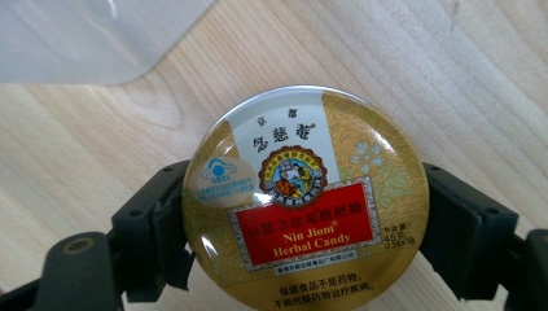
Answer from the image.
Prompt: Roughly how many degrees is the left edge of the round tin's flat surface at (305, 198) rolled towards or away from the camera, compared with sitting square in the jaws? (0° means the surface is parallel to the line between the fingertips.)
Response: 2 degrees away

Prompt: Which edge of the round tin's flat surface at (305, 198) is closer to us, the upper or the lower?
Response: upper

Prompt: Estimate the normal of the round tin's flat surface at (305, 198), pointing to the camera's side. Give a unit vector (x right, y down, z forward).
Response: [-0.02, 0.23, -0.97]

